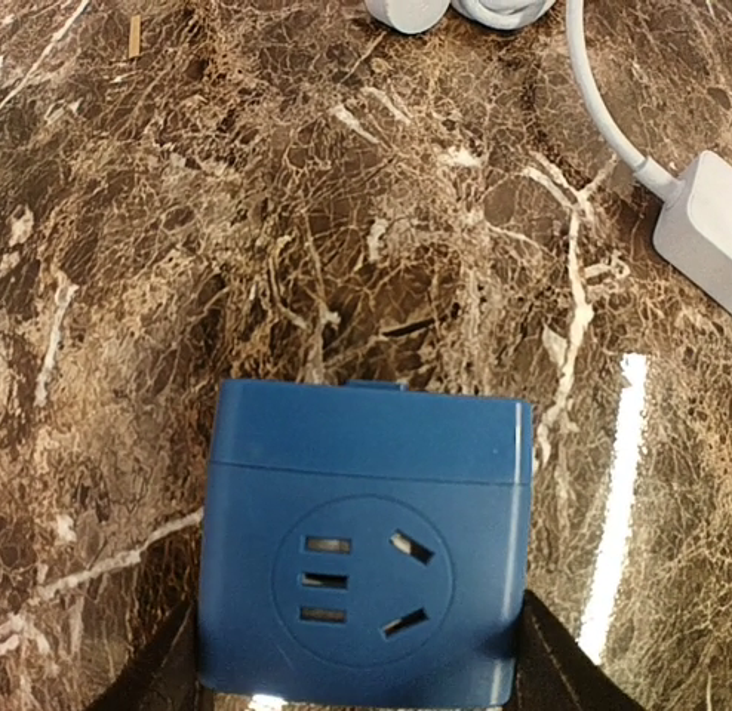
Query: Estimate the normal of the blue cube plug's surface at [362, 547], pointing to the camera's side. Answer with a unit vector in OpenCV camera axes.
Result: [0.04, -0.23, -0.97]
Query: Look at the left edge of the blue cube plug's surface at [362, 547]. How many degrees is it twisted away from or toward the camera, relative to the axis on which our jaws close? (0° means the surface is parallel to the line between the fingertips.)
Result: 2 deg toward the camera
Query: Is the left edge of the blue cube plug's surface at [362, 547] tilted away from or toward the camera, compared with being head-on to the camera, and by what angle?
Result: 2 deg toward the camera
